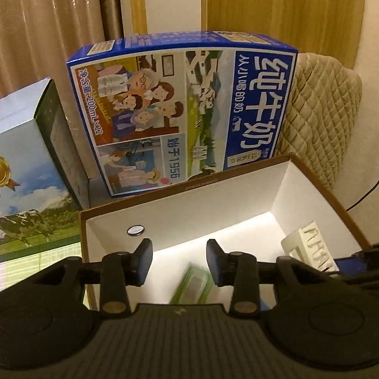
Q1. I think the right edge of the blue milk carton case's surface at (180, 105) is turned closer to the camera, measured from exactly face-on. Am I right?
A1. No.

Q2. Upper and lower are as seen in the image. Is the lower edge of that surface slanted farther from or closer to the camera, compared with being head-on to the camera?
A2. Farther from the camera.

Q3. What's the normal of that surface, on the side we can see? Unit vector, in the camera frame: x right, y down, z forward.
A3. x=0.22, y=0.72, z=-0.65

